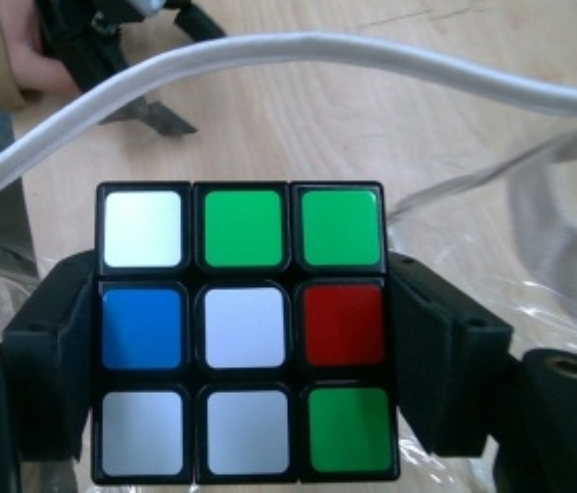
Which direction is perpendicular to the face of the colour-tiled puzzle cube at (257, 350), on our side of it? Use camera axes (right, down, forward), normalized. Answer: (0.20, -0.15, -0.97)
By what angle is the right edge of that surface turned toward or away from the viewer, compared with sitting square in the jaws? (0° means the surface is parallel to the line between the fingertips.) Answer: toward the viewer by 1°
